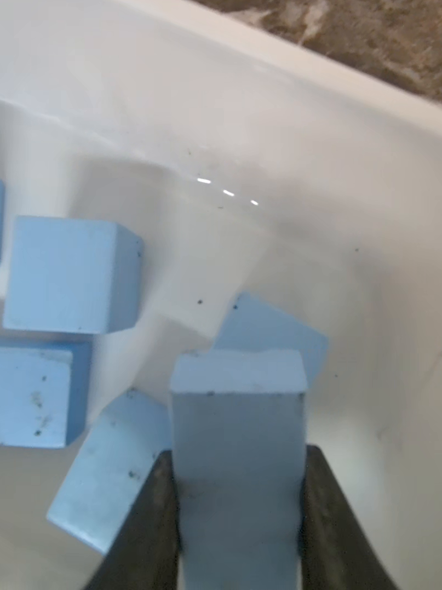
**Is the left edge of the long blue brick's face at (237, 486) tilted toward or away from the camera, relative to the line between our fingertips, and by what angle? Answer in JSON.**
{"direction": "toward", "degrees": 2}

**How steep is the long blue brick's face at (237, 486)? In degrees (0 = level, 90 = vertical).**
20 deg

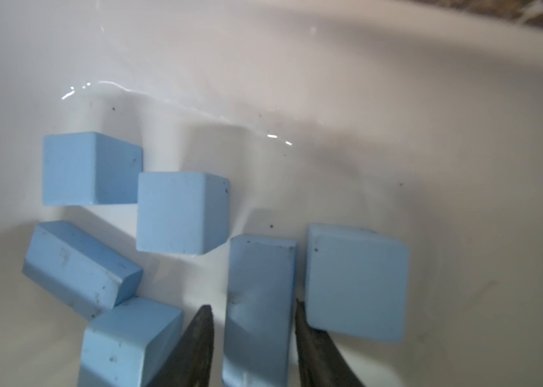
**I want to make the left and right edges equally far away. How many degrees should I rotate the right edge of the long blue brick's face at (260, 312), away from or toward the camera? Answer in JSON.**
{"turn": "away", "degrees": 11}

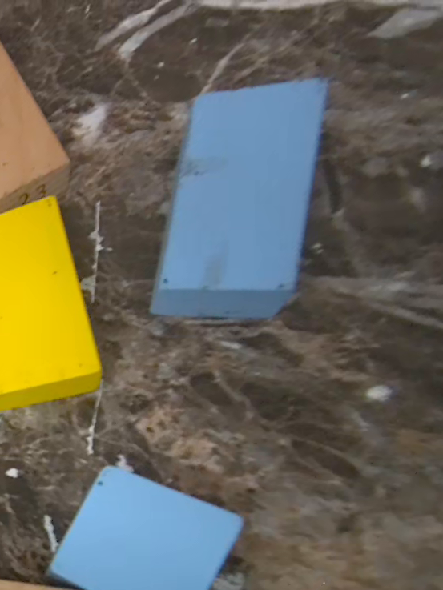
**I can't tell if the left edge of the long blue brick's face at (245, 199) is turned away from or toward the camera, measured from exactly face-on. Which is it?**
toward

